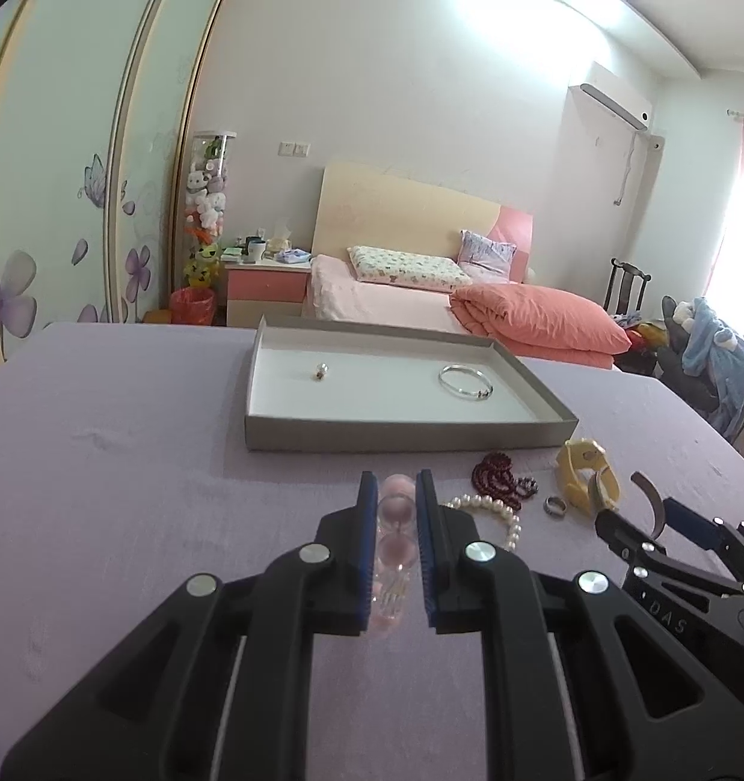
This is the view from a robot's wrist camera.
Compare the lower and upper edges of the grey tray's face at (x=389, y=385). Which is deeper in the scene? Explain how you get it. Normal (right, down, forward): [0.18, -0.83, -0.53]
Result: the upper edge
